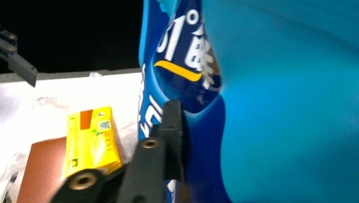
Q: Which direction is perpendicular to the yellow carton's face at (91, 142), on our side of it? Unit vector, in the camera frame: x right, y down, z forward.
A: (0.06, -0.68, -0.73)
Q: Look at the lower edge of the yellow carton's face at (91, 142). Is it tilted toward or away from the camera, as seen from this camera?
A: toward
